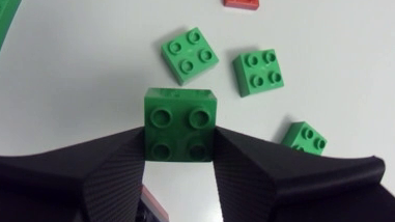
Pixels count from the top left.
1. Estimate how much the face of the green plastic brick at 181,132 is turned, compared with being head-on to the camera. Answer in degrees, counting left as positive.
-1
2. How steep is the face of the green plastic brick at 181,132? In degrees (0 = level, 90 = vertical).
23 degrees.
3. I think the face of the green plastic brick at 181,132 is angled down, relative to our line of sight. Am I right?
Yes.
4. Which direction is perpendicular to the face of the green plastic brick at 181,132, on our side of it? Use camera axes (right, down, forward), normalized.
(0.07, 0.31, -0.95)
